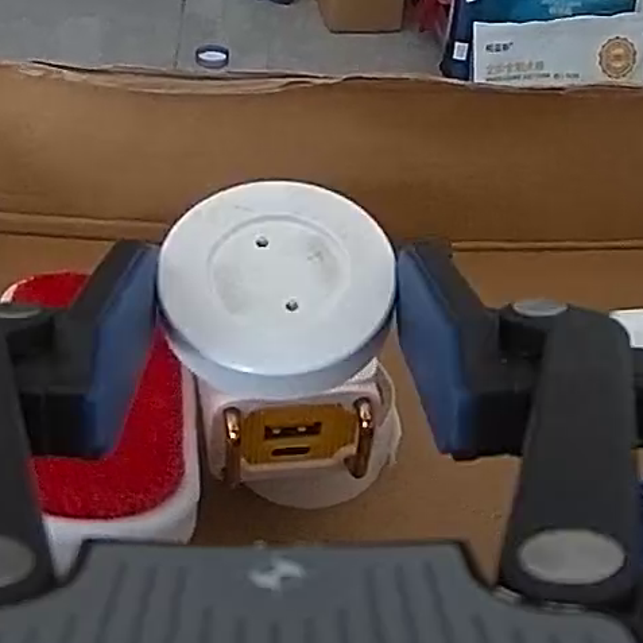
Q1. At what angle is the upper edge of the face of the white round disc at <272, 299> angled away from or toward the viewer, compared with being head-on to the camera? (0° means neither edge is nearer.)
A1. Away from the viewer by 29 deg.

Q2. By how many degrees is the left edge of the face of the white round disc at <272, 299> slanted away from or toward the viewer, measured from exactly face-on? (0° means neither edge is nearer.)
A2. Away from the viewer by 4 deg.

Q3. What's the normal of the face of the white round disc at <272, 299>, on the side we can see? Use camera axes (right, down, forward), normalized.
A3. (-0.03, -0.46, -0.89)

